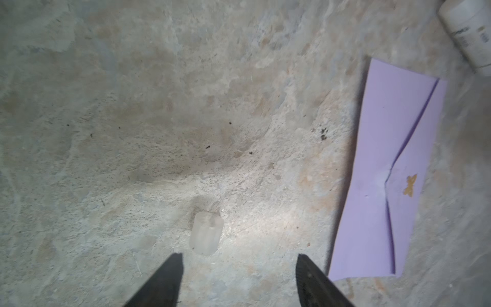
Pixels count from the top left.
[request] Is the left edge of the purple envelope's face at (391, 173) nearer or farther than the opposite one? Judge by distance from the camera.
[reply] nearer
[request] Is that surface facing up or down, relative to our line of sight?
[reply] down
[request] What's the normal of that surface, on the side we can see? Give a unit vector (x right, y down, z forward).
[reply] (0.24, 0.11, -0.97)
